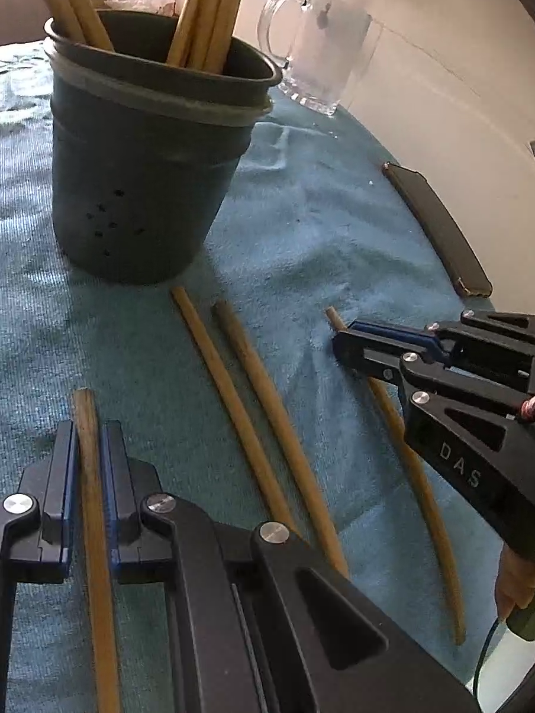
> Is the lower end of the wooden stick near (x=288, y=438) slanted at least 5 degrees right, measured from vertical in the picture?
yes
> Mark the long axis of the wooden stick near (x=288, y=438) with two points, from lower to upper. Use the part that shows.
(x=340, y=580) and (x=217, y=302)
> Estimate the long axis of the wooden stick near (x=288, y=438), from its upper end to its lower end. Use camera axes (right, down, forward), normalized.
(0.48, 0.85, -0.20)
